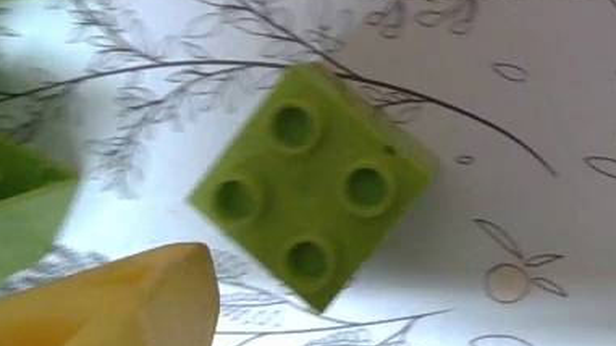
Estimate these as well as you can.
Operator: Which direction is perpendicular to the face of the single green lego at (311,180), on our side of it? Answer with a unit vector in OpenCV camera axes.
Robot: x=-0.21, y=0.17, z=-0.96
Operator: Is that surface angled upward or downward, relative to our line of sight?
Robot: downward
